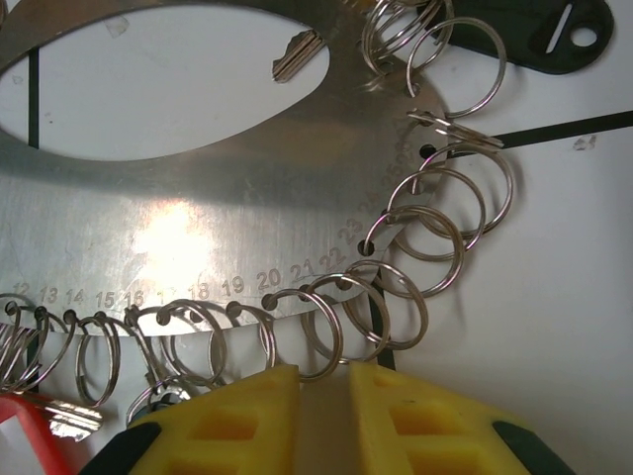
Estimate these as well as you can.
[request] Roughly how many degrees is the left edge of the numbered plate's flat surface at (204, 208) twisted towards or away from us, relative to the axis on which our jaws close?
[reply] 9 degrees away from us.
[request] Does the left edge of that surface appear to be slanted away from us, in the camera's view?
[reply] Yes.
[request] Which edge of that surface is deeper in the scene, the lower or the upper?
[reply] The upper edge.
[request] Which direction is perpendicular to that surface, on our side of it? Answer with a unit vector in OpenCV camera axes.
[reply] x=-0.17, y=-0.16, z=-0.97
